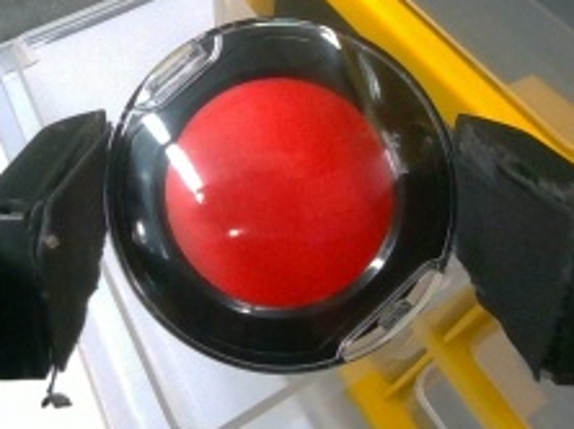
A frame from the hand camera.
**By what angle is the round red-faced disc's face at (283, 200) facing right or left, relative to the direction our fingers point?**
3° left.

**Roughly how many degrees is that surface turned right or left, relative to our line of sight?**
4° right.

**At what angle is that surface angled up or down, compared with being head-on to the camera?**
1° down.

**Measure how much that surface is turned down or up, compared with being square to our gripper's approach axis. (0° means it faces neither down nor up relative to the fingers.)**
25° up.

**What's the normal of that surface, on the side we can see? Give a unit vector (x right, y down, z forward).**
x=0.08, y=0.03, z=-1.00

